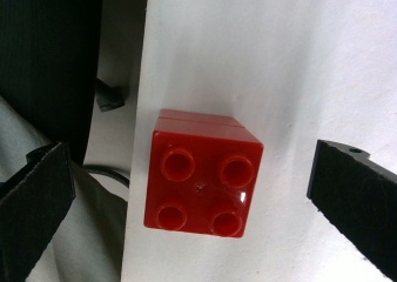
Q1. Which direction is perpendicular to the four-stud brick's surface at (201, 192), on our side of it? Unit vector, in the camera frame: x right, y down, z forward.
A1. [0.14, 0.22, -0.97]

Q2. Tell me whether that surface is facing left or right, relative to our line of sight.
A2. Right

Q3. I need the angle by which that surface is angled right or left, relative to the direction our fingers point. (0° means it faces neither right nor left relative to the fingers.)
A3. 0°

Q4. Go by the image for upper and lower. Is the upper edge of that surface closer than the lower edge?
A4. Yes

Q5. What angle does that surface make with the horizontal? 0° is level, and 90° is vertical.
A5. 3°

